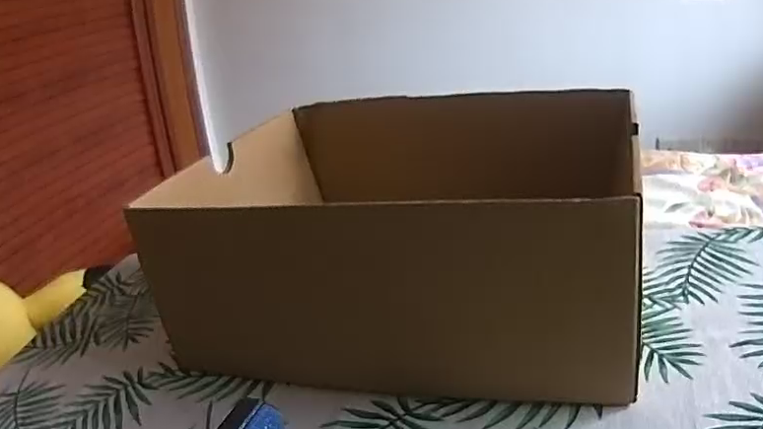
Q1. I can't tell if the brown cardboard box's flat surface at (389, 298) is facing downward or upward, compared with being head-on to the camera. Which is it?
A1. Down

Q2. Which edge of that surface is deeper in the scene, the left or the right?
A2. Left

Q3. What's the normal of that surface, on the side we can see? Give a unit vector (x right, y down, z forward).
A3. x=-0.34, y=0.44, z=-0.83

